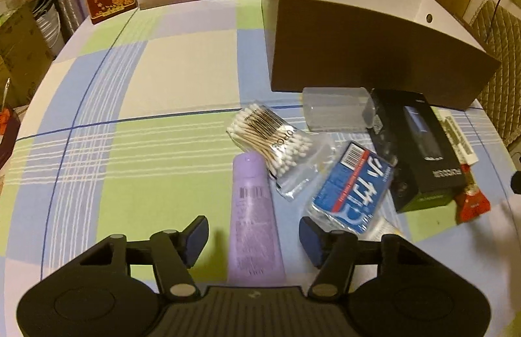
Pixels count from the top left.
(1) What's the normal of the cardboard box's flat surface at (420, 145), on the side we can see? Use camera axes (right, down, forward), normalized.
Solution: x=0.03, y=-0.50, z=-0.87
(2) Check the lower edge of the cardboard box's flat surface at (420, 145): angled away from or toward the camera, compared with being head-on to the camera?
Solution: Toward the camera
